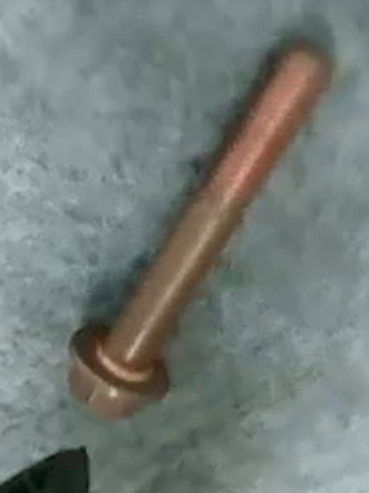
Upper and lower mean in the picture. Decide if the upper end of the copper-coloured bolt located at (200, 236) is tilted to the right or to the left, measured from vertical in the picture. Right.
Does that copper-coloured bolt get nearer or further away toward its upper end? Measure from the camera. Nearer.
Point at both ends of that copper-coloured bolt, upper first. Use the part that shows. (315, 50) and (91, 411)
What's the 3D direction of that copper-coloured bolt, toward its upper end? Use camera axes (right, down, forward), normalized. (0.48, -0.78, -0.40)
